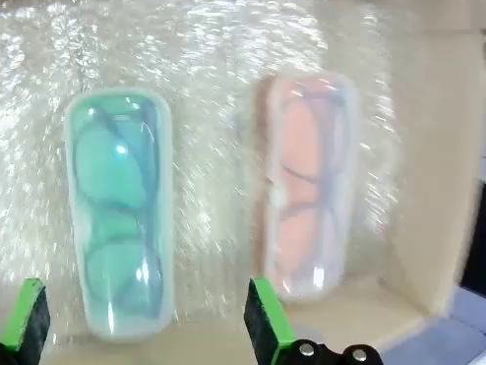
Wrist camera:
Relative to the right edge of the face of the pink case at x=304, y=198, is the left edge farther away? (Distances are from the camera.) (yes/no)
No
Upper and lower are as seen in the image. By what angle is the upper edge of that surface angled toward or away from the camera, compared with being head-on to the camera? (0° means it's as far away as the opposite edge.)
19 deg toward the camera
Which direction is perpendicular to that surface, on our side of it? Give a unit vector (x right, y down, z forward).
x=0.19, y=0.26, z=-0.95
